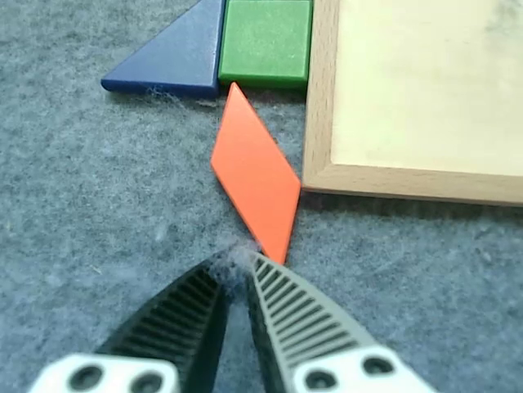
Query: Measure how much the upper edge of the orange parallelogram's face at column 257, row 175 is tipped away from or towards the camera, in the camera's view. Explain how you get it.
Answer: Normal (right, down, forward): x=-0.05, y=-0.16, z=-0.99
Result: 13° away
